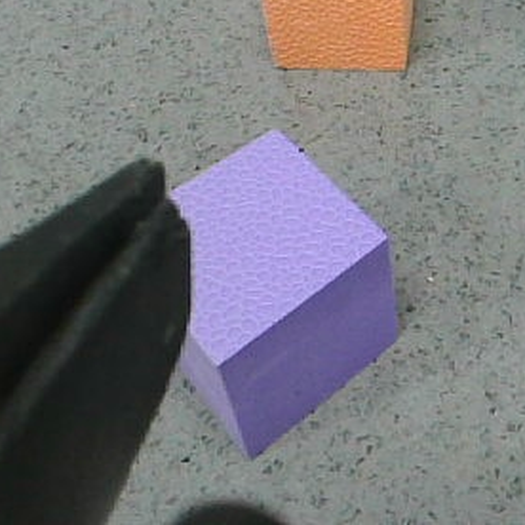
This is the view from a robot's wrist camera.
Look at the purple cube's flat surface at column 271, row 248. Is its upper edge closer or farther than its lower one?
farther
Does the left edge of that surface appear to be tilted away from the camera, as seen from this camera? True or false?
true
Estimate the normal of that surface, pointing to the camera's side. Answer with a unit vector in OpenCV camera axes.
(-0.15, -0.55, -0.82)
